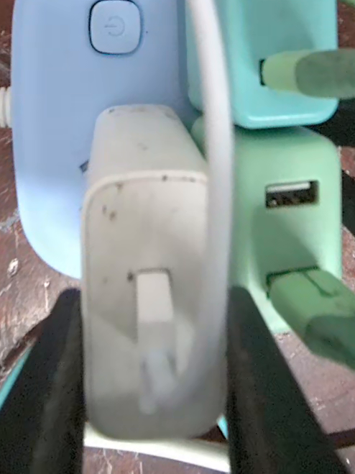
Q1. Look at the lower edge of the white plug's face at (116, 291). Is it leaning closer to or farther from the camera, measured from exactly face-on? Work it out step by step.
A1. Normal (right, down, forward): [0.19, 0.26, -0.95]
Result: farther

